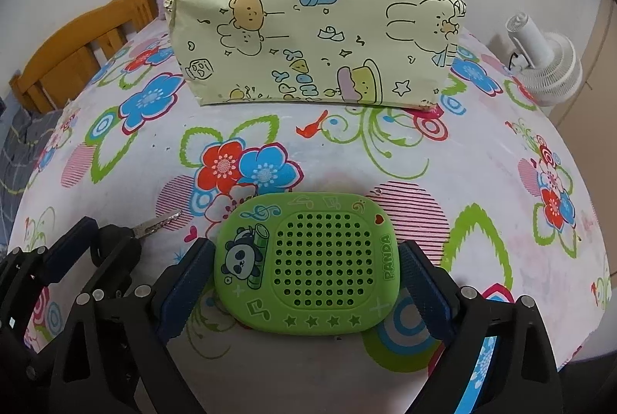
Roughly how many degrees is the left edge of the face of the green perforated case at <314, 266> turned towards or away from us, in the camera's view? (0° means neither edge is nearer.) 2 degrees towards us.
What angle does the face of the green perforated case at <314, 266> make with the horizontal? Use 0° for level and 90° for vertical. 2 degrees.
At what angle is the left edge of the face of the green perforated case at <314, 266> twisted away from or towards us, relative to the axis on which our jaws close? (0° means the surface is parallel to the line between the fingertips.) 0 degrees.
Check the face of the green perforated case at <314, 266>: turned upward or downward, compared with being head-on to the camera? Upward.
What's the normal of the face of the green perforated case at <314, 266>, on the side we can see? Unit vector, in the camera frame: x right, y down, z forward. [0.00, -0.47, -0.89]
